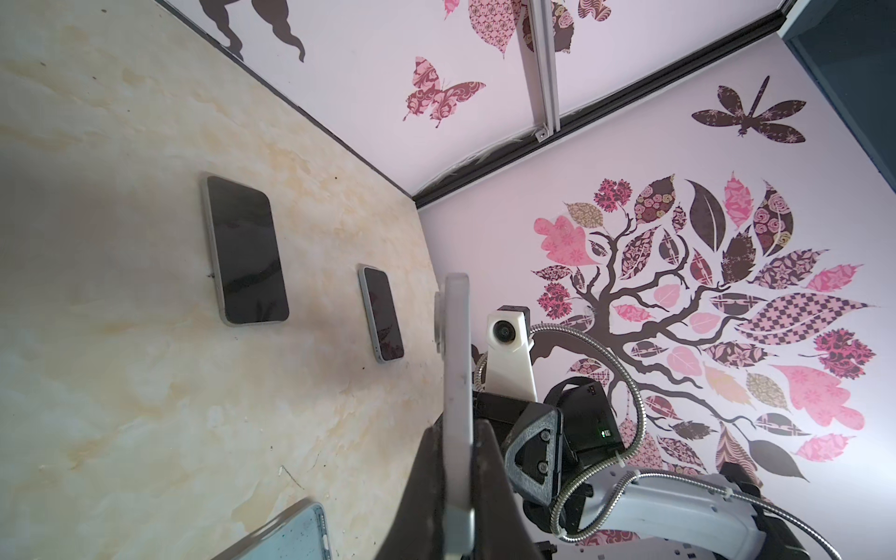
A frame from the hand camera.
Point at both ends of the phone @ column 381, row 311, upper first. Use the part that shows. column 370, row 262 and column 391, row 360
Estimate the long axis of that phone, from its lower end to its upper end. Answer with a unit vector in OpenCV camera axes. x=-0.27, y=-0.94, z=0.22
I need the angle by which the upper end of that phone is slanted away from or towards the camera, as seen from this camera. 11° away from the camera.
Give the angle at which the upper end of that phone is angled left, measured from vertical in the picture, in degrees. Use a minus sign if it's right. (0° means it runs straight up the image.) 12
